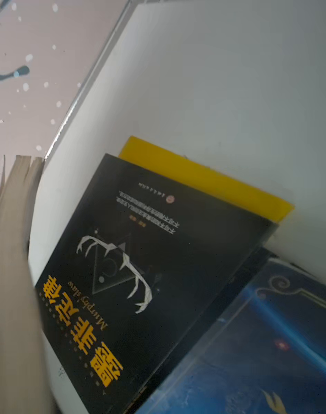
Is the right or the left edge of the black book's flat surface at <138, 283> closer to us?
The right edge.
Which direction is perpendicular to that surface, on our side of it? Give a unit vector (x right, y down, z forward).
x=-0.40, y=-0.22, z=-0.89
